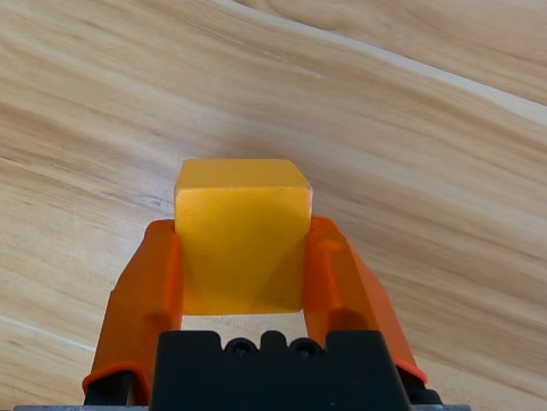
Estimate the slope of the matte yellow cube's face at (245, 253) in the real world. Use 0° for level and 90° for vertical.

9°.

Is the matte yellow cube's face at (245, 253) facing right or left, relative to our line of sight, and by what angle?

Right by 4°.

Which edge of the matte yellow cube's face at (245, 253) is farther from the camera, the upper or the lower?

Lower.

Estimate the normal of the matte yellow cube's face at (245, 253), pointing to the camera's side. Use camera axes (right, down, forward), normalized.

(0.13, 0.31, -0.94)

